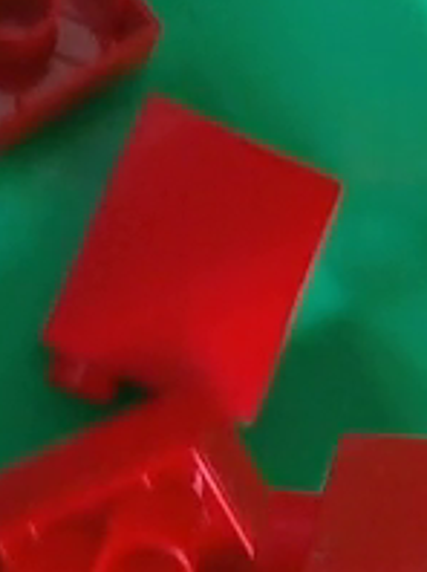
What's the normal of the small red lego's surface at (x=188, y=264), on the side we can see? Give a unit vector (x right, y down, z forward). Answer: [0.13, -0.09, -0.99]
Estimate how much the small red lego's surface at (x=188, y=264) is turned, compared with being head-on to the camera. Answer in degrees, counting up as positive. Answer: 7
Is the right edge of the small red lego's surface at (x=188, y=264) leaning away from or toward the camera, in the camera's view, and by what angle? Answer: away by 6 degrees
